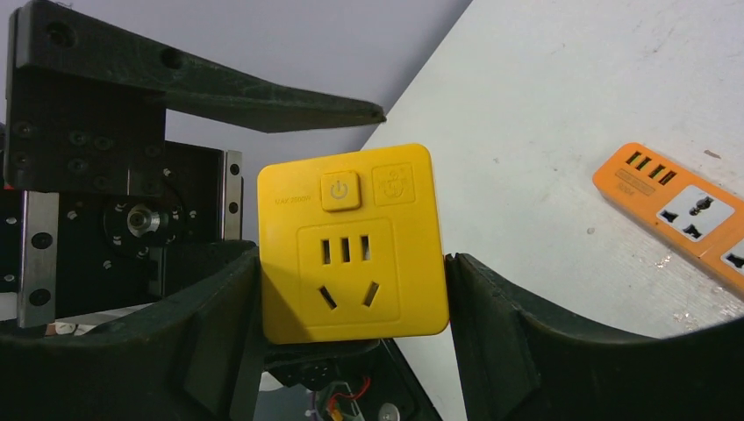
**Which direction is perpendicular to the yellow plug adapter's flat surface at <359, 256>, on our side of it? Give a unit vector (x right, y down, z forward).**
[-0.16, -0.13, -0.98]

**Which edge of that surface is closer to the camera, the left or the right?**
right

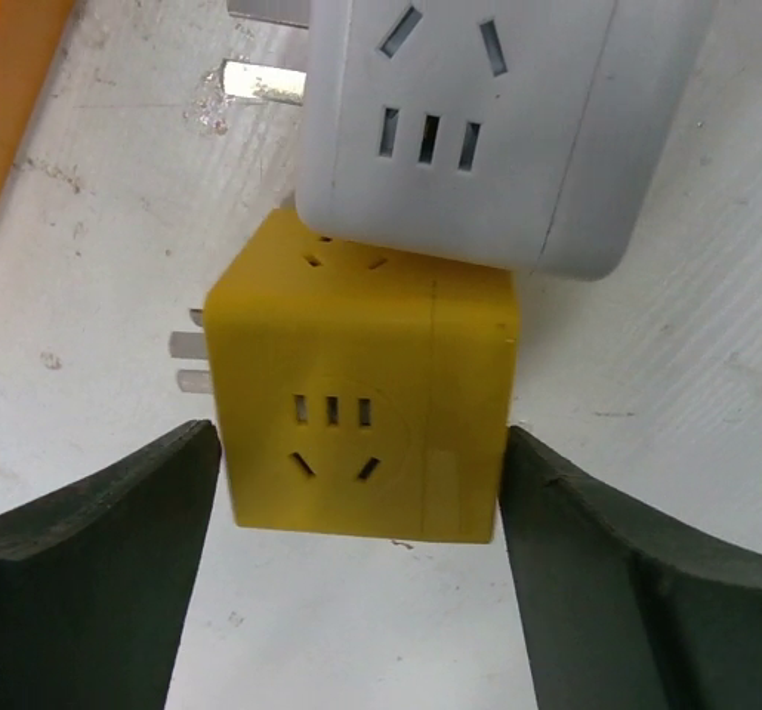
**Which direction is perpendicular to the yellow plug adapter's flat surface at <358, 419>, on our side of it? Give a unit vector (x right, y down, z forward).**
[-0.07, 0.50, -0.86]

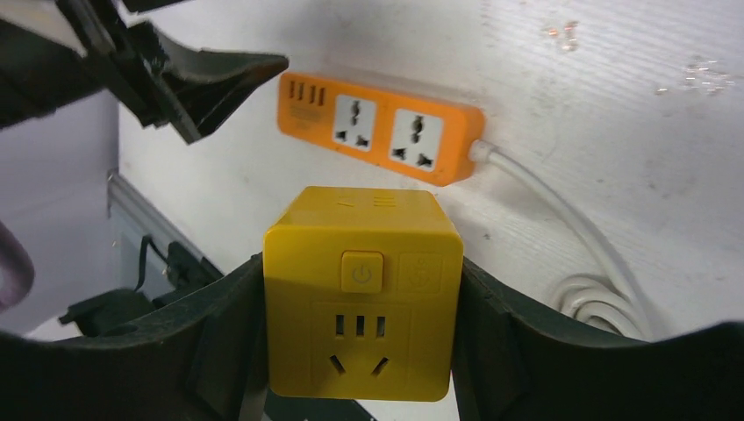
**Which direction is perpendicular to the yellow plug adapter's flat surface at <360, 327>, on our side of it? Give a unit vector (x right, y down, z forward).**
[-0.01, 0.16, -0.99]

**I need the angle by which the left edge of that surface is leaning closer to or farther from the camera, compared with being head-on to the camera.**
3° farther

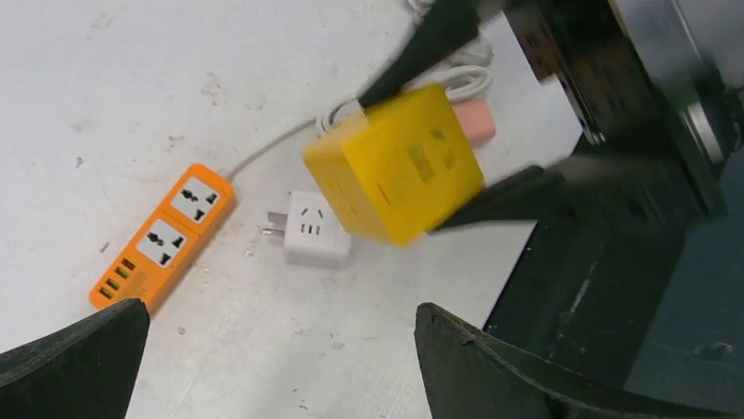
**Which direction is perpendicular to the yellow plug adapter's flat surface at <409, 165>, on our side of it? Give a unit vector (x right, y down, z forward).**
[0.43, 0.04, -0.90]

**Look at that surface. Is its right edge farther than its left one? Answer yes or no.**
yes

